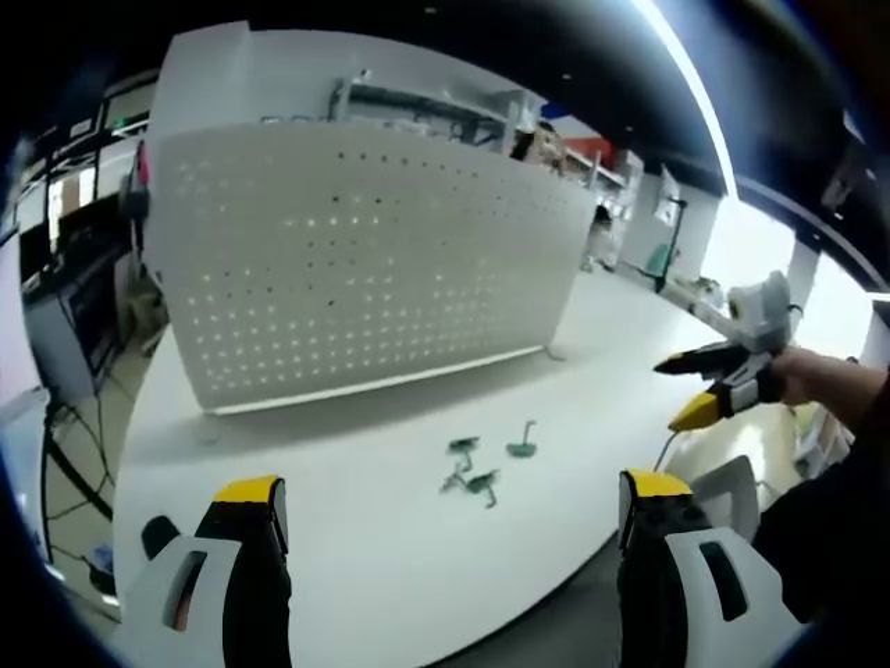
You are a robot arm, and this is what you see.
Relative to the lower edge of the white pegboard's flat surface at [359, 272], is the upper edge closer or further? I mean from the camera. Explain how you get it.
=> Normal (right, down, forward): x=0.50, y=0.50, z=-0.71
Result: closer
